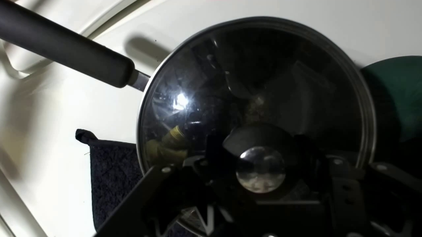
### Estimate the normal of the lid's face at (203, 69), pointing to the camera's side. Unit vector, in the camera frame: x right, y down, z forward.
[-0.04, 0.04, -1.00]

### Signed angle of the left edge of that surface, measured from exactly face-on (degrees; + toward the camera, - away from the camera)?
-4

